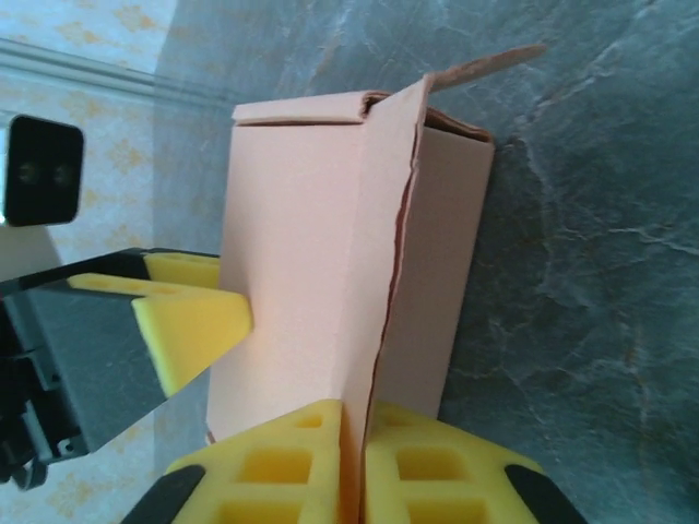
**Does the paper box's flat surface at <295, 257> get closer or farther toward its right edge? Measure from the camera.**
closer

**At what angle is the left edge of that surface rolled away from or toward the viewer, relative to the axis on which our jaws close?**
away by 55°

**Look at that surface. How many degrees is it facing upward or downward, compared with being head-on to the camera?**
up by 3°

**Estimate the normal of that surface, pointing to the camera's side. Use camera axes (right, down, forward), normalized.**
x=-0.83, y=-0.01, z=-0.56

